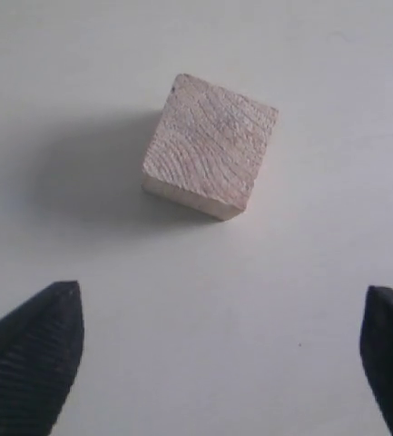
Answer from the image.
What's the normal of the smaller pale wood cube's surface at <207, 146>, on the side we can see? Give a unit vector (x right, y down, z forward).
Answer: [0.11, -0.12, -0.99]
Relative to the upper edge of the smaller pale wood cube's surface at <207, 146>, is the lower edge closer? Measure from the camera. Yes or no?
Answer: Yes.
